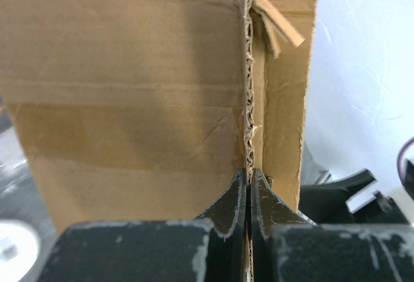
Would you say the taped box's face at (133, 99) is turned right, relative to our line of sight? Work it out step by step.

Normal (right, down, forward): (-0.29, 0.34, -0.90)
Result: no

